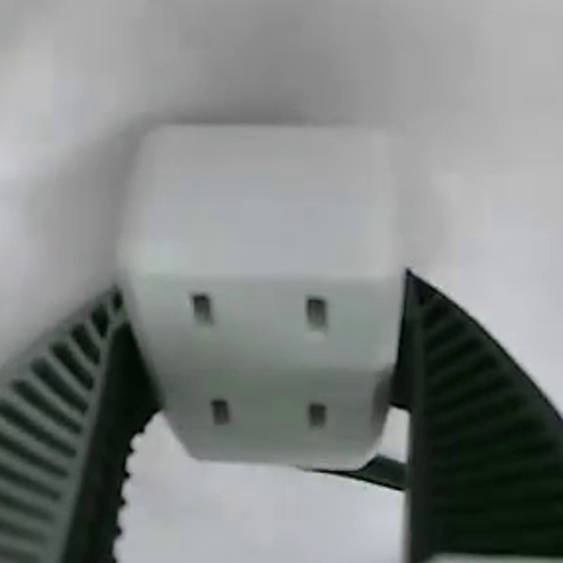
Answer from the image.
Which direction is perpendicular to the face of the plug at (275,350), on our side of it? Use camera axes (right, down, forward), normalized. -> (-0.07, 0.78, -0.62)
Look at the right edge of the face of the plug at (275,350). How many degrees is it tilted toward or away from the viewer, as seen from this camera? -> toward by 8 degrees
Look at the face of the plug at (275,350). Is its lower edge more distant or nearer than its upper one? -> more distant
